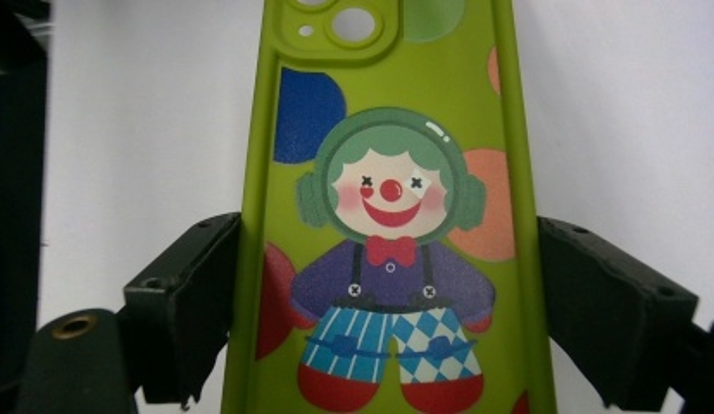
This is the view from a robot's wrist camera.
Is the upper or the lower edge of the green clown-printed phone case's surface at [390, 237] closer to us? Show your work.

Normal (right, down, forward): [0.01, -0.24, -0.97]
Result: The lower edge.

